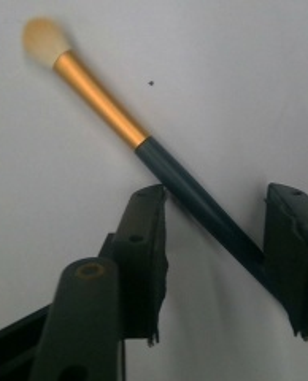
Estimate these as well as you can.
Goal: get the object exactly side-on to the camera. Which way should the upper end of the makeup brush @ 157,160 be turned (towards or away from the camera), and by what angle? Turn it away from the camera by 1 degree.
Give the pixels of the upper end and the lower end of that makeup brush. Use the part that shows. 27,23 and 274,282
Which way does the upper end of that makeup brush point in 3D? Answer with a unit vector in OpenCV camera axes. (-0.69, -0.72, -0.07)
